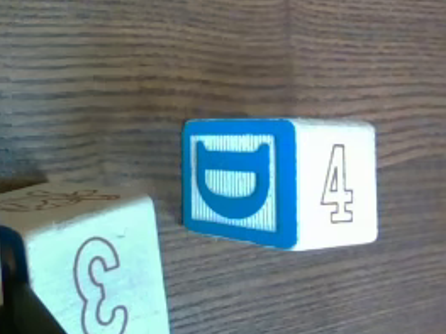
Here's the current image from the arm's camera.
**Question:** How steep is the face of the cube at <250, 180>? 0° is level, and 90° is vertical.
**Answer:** 89°

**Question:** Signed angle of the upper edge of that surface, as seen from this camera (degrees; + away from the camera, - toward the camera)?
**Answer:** -3

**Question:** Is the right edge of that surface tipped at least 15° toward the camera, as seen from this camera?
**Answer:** Yes

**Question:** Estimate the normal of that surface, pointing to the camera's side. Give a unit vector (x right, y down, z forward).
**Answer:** (-0.61, 0.03, -0.79)

